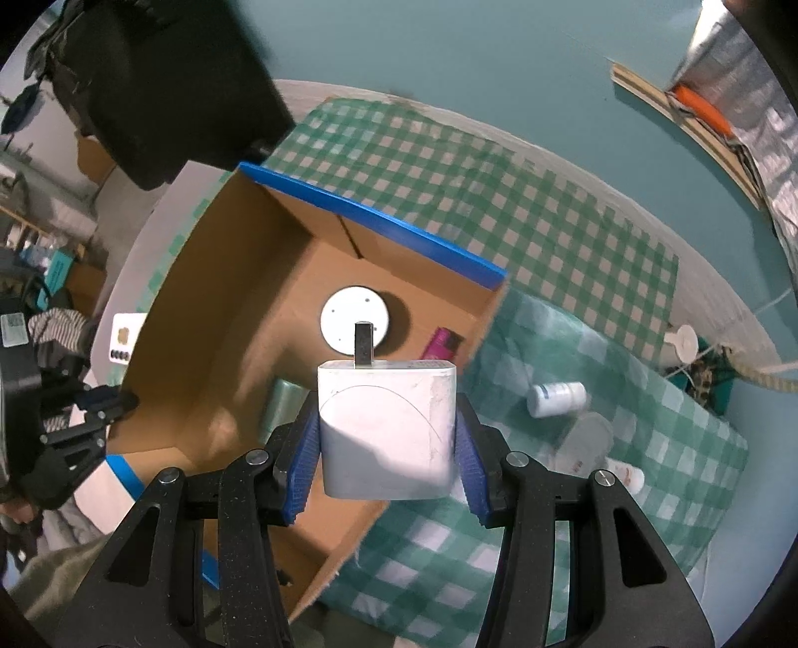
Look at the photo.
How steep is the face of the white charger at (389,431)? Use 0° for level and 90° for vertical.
13 degrees

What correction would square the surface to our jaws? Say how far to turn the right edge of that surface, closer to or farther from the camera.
0 degrees

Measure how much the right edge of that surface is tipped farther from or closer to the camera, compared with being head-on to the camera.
1 degree farther

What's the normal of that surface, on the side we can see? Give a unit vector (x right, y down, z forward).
(0.04, -0.01, -1.00)

